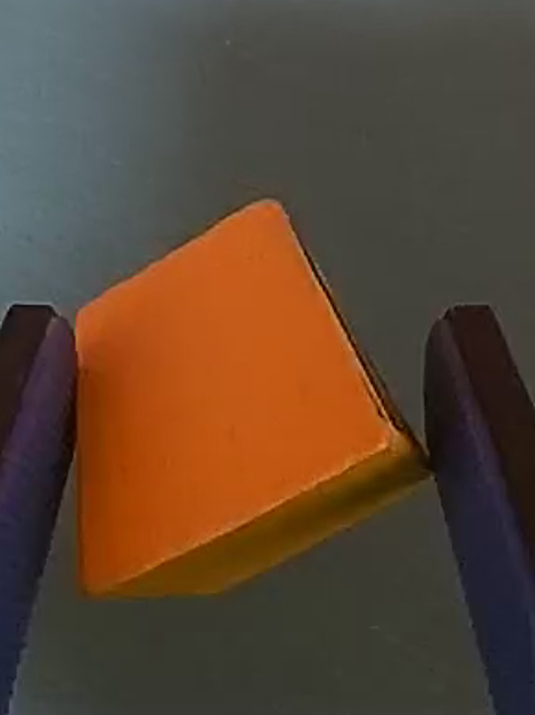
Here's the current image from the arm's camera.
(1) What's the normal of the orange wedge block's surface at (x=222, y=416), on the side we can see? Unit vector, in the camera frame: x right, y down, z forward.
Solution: [-0.49, -0.55, -0.68]
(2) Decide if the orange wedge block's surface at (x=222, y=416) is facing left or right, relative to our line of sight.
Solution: Left.
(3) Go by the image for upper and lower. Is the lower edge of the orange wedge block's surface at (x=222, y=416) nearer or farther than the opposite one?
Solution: Nearer.
